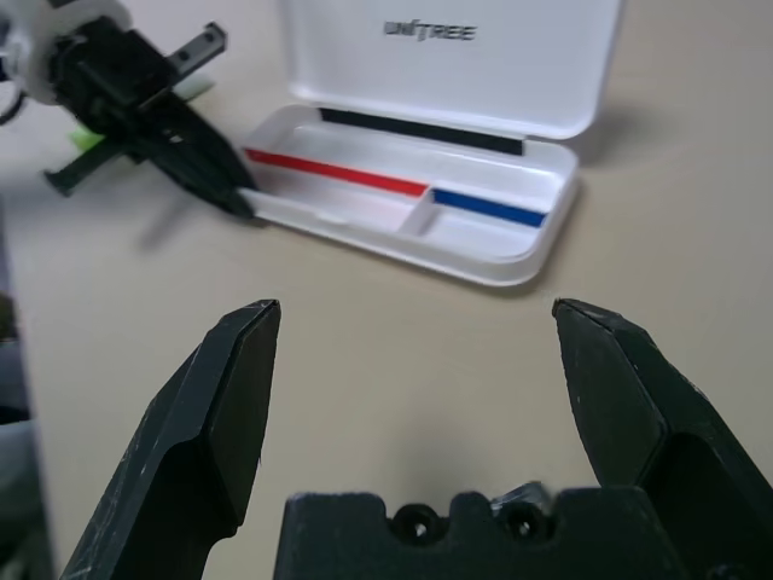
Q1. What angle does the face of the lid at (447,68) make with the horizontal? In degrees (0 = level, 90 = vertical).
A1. 68 degrees

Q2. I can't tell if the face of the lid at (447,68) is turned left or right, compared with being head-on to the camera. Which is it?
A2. left

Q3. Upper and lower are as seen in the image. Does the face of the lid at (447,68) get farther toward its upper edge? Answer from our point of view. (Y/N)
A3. N

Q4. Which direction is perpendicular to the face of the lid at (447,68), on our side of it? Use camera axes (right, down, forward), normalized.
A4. (-0.50, 0.52, -0.70)

